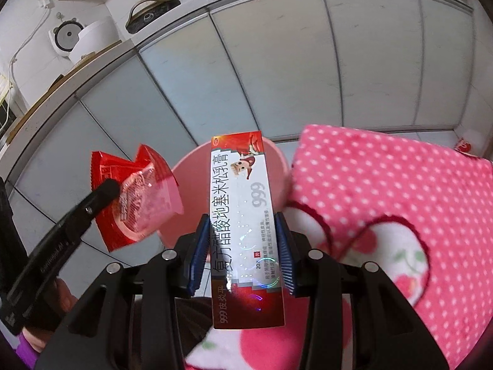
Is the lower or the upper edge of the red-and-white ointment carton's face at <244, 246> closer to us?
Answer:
the lower edge
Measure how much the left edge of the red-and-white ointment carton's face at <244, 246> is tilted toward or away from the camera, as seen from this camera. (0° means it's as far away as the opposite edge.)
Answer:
away from the camera by 4°
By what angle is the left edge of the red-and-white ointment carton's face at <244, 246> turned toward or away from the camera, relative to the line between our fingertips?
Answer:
away from the camera by 5°
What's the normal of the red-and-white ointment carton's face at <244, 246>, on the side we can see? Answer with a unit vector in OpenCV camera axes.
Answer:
(-0.06, -0.45, -0.89)
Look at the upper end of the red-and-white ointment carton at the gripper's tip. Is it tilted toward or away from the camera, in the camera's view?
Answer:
away from the camera
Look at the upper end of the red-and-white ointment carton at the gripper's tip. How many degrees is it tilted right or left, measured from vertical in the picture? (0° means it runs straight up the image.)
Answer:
left by 3°
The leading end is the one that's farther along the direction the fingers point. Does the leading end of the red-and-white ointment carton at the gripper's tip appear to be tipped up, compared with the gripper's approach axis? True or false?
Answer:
true
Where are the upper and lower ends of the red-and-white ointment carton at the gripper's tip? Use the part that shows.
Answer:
<238, 132> and <248, 328>
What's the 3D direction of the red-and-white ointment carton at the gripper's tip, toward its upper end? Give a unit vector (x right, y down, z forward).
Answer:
(-0.06, -0.89, 0.46)
